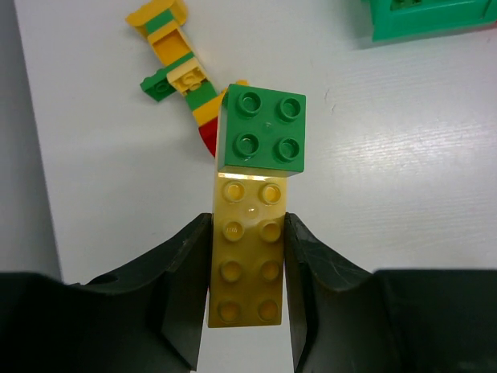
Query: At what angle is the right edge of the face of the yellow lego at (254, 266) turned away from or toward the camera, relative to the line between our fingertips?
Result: 10° away.
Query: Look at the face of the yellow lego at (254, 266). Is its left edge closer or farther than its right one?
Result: Closer.
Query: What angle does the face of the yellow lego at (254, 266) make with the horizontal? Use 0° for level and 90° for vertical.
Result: 16°.
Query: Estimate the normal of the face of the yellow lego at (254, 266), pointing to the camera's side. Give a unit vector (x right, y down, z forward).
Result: (0.13, -0.07, -0.99)
